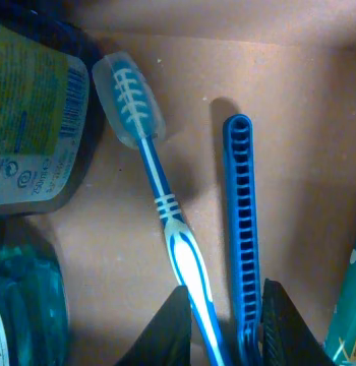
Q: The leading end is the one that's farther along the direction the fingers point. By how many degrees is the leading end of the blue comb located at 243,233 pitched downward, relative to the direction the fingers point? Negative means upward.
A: -71
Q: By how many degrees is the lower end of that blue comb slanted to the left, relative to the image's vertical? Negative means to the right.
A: -3
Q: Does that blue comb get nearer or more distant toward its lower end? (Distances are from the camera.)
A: More distant
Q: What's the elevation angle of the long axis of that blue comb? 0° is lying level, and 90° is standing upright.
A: 2°
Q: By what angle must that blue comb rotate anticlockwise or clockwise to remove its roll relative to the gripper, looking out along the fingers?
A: Turn it clockwise by 4°
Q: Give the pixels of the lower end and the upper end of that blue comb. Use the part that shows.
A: 250,365 and 236,114
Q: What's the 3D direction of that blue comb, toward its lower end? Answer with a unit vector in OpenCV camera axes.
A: [0.08, 0.99, 0.09]
